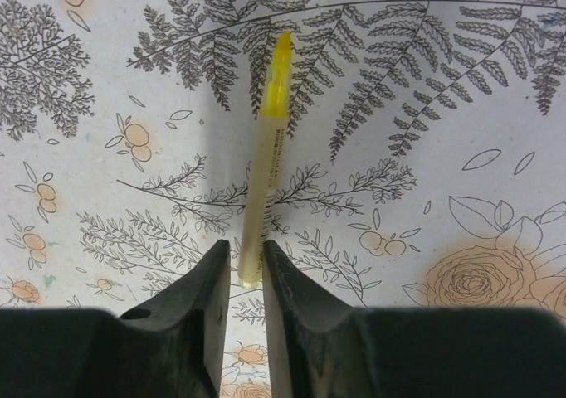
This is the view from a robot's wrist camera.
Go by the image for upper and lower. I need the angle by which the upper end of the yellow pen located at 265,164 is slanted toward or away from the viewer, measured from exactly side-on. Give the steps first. Ends: upper 286,31; lower 247,288
Axis, lower to upper (right, down, forward): x=0.16, y=-0.86, z=-0.48
Result: 27 degrees toward the viewer.
